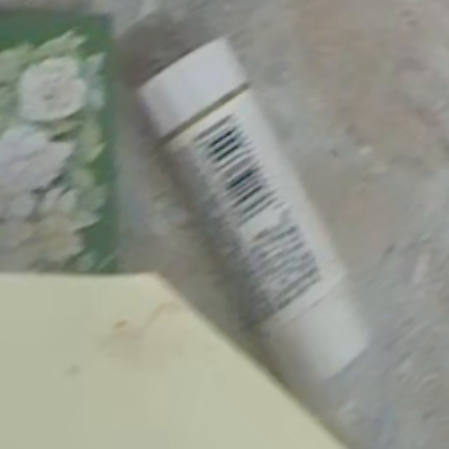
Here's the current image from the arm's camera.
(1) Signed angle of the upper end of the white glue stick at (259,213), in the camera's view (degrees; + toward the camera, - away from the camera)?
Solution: 1
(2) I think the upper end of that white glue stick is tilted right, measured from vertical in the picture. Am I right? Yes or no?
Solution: no
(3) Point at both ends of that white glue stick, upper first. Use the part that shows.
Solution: (185,57) and (336,374)
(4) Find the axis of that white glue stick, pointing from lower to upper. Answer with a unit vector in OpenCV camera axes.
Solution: [-0.49, -0.87, -0.02]
